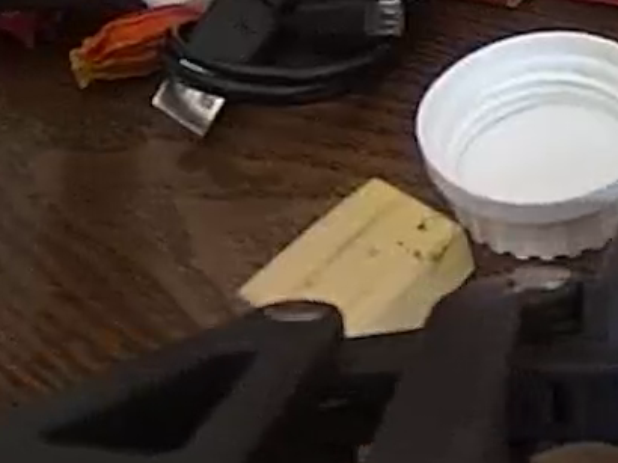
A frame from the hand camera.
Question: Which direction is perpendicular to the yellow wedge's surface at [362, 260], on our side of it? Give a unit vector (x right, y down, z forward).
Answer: [-0.27, -0.68, -0.68]

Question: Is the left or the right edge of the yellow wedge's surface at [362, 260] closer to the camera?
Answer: The right edge

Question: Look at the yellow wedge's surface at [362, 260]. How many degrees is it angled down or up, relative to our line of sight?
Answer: 43° up

